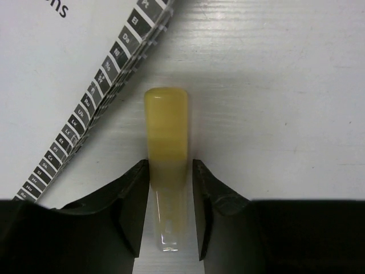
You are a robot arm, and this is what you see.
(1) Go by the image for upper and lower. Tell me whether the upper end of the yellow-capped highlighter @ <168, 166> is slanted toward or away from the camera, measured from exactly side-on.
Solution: toward
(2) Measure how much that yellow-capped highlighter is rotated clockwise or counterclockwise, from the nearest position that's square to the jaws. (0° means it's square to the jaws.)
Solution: 1° counterclockwise
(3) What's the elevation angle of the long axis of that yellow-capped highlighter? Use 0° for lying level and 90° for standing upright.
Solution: 1°
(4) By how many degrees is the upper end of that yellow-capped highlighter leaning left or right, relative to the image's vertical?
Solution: 3° left
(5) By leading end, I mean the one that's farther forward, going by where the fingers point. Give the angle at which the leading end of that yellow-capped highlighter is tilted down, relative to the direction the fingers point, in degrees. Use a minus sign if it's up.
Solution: -61
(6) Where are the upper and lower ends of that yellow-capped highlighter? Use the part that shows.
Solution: <164, 87> and <172, 251>
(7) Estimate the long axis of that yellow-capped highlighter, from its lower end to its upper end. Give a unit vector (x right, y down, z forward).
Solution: x=-0.02, y=-0.93, z=-0.37
